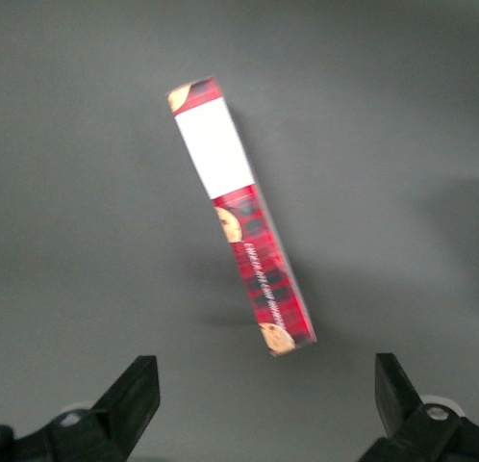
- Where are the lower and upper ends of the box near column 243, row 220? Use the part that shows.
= column 295, row 349 and column 188, row 83
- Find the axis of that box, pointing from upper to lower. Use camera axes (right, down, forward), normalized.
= (0.37, 0.93, 0.03)
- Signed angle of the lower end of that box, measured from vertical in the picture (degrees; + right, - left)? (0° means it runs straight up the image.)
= 22
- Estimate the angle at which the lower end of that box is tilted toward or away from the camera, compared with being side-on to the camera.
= Away by 1 degree
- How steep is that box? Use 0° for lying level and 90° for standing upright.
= 0 degrees
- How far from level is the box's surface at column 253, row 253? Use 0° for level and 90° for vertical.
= 2 degrees
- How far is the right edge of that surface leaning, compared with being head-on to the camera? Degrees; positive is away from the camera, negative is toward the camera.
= -3
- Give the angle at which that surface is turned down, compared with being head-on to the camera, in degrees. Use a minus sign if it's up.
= 8
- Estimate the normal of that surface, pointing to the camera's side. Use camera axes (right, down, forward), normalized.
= (-0.09, 0.07, -0.99)
